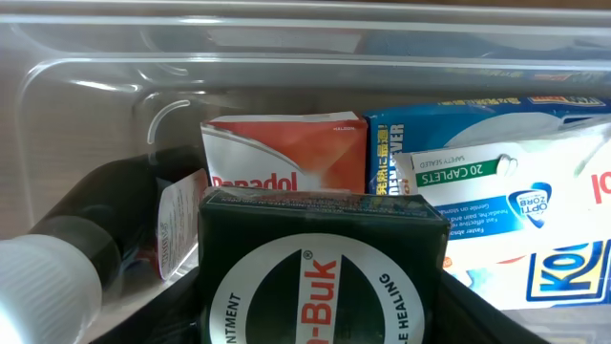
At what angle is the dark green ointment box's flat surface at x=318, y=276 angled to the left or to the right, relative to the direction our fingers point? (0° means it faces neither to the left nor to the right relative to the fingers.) 0 degrees
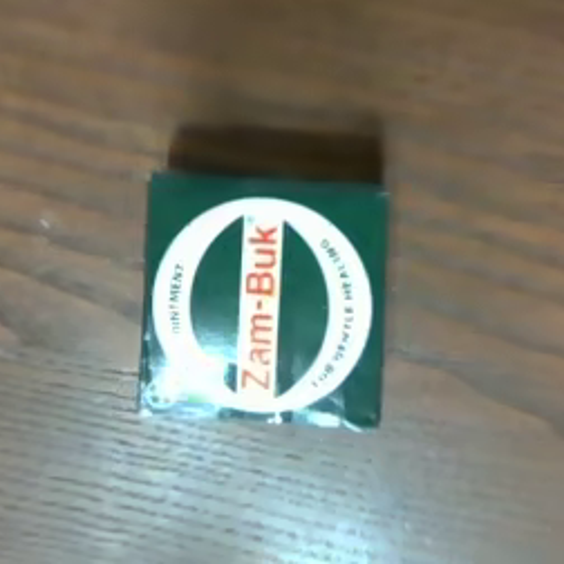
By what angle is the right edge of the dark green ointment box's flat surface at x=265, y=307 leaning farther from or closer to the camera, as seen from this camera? Closer to the camera by 3 degrees
